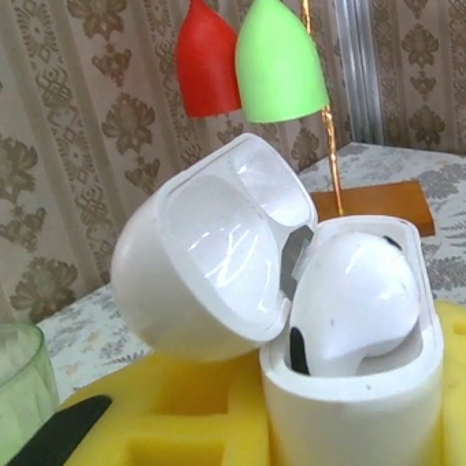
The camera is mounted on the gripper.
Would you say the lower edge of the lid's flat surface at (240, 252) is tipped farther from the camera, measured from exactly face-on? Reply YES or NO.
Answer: NO
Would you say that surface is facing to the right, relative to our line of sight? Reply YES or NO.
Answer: YES
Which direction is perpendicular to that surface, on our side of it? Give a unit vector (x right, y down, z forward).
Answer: x=0.63, y=-0.66, z=-0.40
